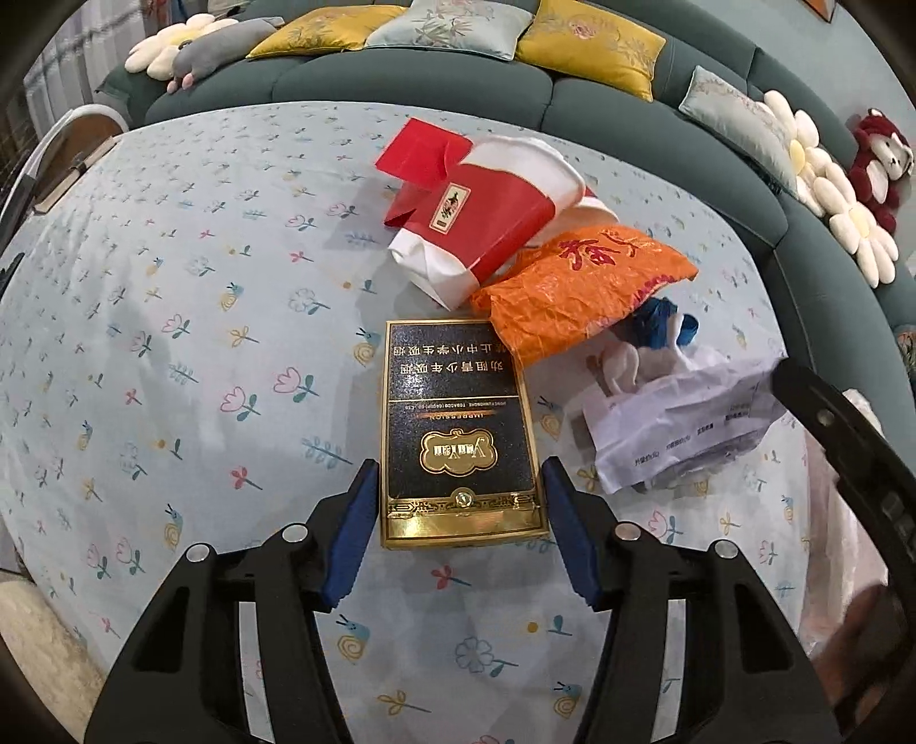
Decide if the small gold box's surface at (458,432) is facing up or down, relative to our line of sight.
up

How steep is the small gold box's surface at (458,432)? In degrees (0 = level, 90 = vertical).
5 degrees

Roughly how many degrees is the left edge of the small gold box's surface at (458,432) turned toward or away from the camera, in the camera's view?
3 degrees toward the camera

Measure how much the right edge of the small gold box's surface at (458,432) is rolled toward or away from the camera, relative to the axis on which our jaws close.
2 degrees away from the camera

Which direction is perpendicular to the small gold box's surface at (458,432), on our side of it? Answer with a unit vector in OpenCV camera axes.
(0.04, -0.52, -0.85)

